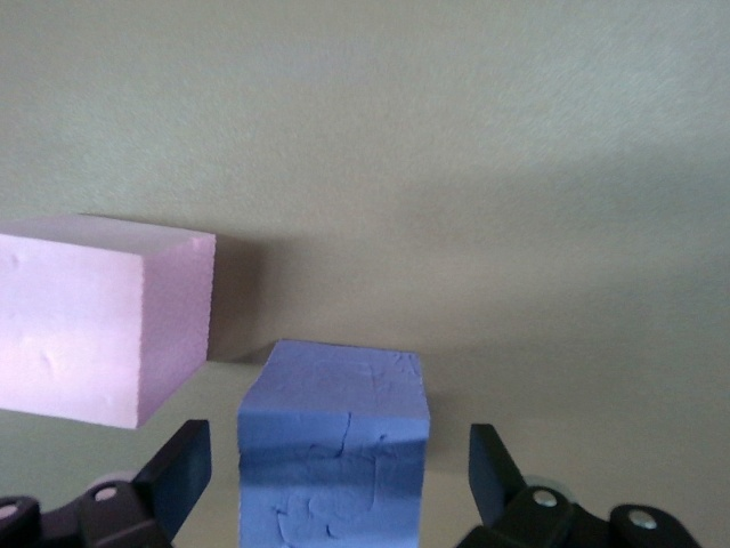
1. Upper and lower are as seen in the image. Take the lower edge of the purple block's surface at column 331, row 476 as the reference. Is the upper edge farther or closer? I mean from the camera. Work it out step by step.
Normal (right, down, forward): [-0.01, 0.18, -0.98]
Result: closer
